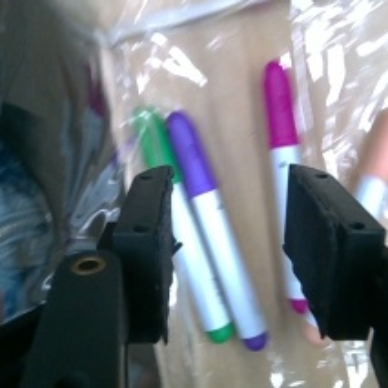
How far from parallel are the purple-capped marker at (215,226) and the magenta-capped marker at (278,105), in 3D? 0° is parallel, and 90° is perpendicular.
13°
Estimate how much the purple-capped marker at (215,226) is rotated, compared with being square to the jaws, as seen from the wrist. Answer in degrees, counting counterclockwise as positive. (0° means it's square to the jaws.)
21
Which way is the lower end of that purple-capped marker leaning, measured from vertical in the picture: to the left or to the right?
right
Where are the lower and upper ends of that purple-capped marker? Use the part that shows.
(258,350) and (175,112)
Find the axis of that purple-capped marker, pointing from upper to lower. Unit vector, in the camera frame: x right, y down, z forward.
x=0.33, y=0.94, z=0.04
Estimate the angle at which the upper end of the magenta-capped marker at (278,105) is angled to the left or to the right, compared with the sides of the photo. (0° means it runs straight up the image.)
8° left
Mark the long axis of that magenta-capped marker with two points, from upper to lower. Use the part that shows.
(273,62) and (284,146)
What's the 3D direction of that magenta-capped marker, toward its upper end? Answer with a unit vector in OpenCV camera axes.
x=-0.11, y=-0.99, z=0.03
